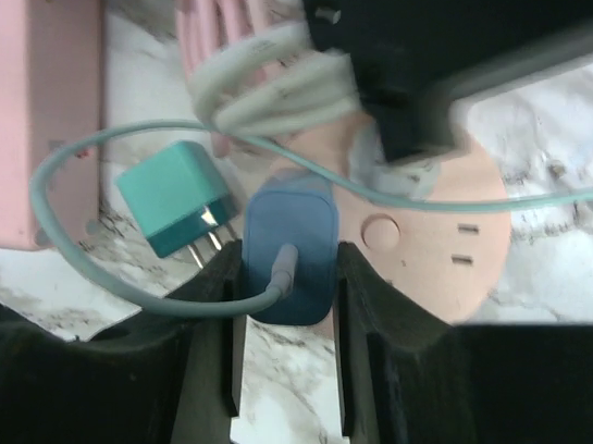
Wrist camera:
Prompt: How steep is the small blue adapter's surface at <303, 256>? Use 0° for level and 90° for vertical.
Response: 3 degrees

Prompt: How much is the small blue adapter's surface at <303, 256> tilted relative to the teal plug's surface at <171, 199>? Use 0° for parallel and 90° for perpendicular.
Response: 3 degrees

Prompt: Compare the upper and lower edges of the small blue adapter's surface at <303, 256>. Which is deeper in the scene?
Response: the lower edge

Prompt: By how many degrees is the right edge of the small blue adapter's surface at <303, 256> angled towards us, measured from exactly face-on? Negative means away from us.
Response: 2

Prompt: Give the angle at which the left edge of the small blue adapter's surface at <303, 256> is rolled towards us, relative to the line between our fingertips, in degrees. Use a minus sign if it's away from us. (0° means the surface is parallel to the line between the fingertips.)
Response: -1

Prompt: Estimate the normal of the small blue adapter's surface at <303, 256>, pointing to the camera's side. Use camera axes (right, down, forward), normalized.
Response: [-0.04, 0.14, -0.99]

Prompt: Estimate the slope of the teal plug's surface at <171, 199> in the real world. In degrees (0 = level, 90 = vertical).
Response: 3 degrees

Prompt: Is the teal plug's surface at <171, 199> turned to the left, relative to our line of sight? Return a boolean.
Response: true

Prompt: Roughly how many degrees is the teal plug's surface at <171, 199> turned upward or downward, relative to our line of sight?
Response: 5 degrees downward

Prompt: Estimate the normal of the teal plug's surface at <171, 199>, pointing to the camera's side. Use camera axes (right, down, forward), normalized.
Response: [-0.09, 0.13, -0.99]

